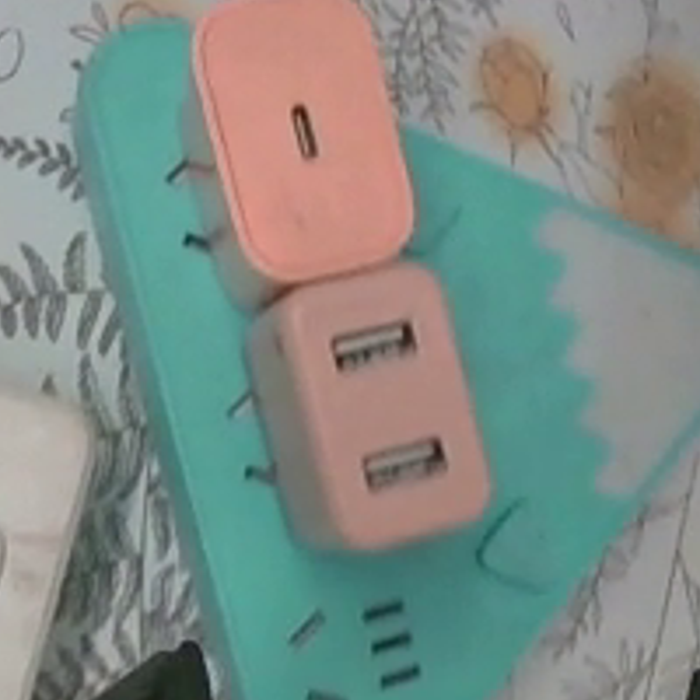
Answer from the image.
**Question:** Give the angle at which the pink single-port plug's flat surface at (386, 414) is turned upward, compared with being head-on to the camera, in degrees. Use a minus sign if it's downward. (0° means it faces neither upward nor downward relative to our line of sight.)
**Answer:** 1

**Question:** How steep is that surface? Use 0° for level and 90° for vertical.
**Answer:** 11°

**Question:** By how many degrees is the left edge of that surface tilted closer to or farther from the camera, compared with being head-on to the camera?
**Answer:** 13° closer to the camera

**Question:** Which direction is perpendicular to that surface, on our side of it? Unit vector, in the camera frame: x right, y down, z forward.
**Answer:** [0.21, -0.06, -0.98]

